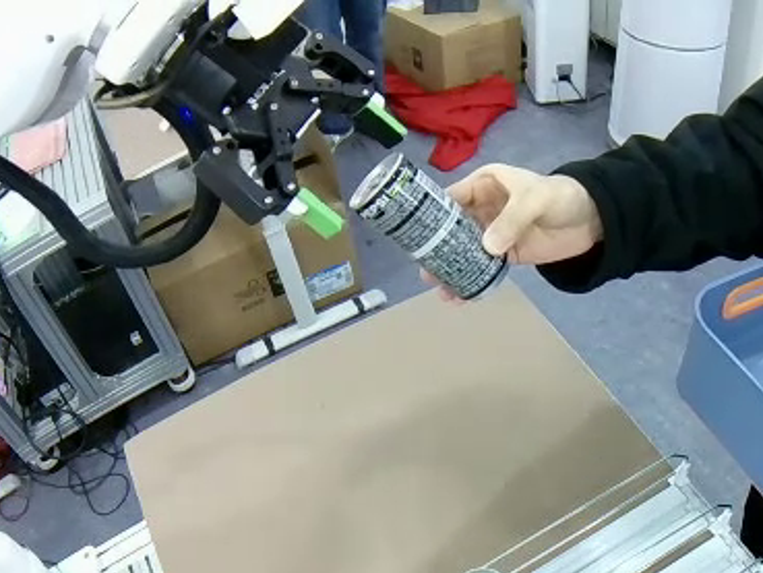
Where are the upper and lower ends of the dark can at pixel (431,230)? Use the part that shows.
(371,171) and (490,290)

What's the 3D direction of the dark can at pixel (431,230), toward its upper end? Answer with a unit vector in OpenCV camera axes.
(-0.69, -0.64, -0.35)

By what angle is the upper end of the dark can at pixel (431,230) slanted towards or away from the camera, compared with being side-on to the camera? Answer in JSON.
{"direction": "towards", "degrees": 20}

